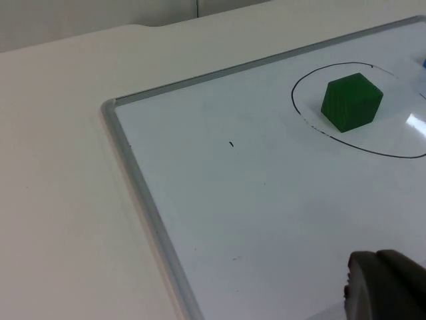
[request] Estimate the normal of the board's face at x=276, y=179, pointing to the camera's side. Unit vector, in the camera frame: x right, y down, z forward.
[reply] [-0.01, -0.68, -0.73]
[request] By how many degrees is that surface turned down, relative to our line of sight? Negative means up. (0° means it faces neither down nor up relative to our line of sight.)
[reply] -40
